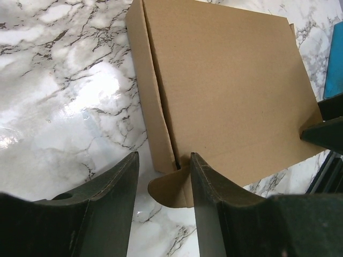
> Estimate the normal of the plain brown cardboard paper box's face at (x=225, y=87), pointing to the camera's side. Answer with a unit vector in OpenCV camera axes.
[0.44, -0.17, -0.88]
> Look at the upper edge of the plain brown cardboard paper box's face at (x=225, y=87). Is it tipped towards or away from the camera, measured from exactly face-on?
Away
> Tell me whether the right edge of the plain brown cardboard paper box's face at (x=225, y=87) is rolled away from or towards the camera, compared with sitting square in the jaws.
Away
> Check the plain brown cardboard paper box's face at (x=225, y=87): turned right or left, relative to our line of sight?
Right
